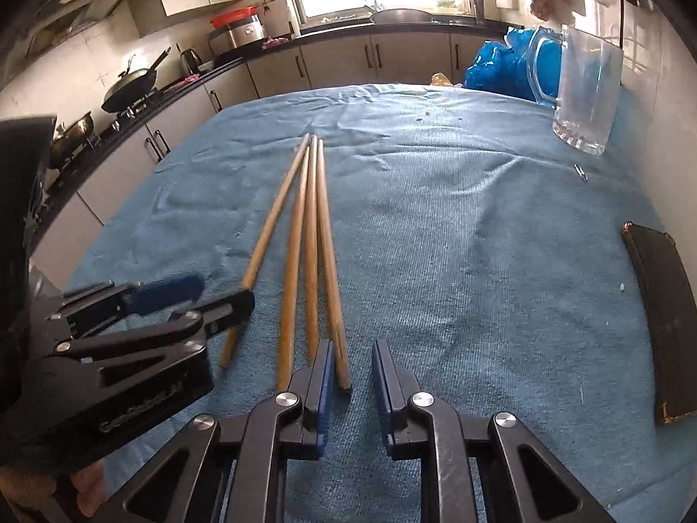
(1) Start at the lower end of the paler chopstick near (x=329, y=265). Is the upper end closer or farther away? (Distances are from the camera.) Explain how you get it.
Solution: Ends: upper (x=317, y=140); lower (x=345, y=390)
Axis, lower to upper (right, down, forward): x=-0.13, y=-0.78, z=0.62
Result: Farther away
